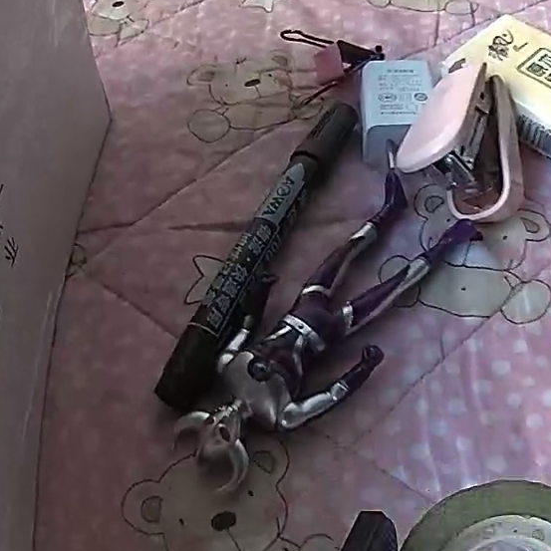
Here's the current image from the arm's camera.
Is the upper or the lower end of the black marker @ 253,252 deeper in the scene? the upper end
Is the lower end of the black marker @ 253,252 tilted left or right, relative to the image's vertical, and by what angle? left by 31 degrees
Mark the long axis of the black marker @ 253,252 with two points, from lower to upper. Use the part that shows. 170,407 and 350,106
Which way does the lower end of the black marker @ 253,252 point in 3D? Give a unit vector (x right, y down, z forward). (-0.43, 0.77, -0.47)
